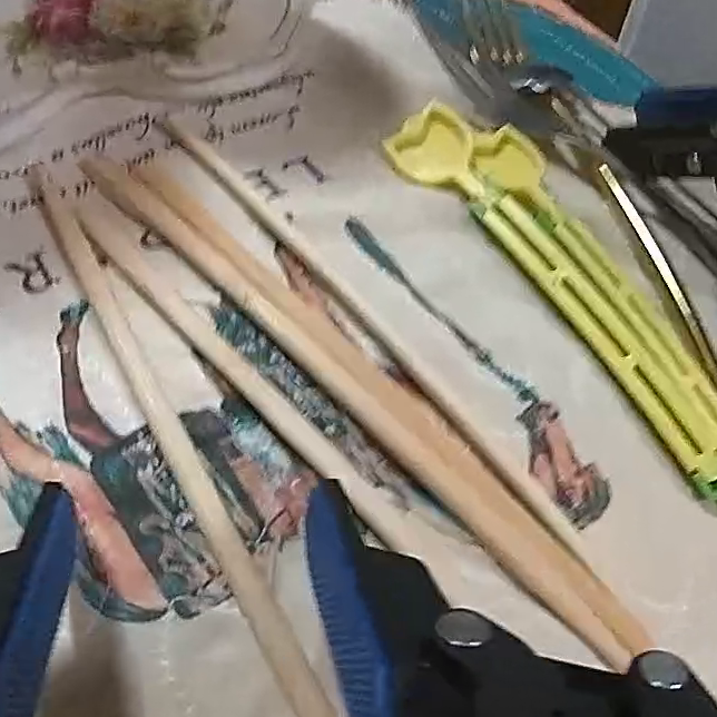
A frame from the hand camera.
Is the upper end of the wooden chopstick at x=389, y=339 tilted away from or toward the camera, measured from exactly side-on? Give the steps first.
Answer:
Ends: upper x=168, y=121; lower x=592, y=569
Axis, lower to upper (right, down, forward): (-0.64, -0.70, 0.32)
Result: away
